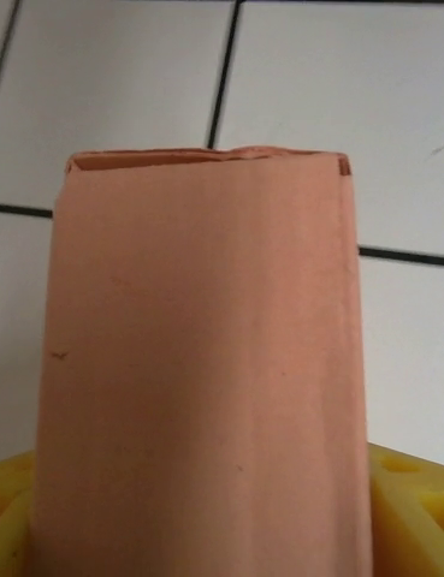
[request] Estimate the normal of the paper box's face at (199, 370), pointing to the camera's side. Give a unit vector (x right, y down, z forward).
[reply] [0.00, -0.18, -0.98]
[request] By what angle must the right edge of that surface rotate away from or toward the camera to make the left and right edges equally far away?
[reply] Turn it 3 degrees away from the camera.
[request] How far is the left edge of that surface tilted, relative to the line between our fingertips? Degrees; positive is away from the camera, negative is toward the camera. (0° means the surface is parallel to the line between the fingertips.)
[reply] 1
